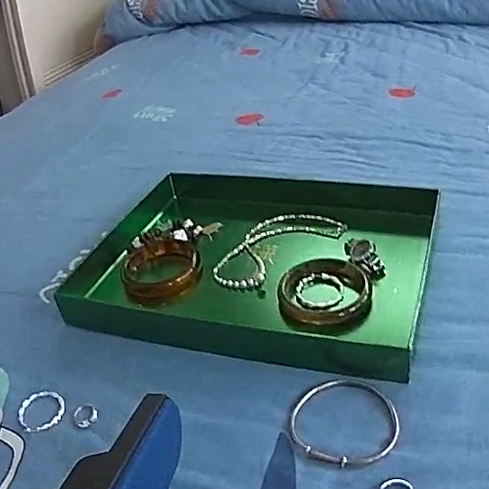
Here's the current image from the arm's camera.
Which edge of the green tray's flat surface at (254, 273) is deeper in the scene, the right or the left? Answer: The left edge
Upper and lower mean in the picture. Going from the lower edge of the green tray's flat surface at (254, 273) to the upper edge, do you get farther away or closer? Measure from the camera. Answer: Farther away
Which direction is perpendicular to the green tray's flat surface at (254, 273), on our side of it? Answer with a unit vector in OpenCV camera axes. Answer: x=-0.15, y=-0.81, z=-0.56
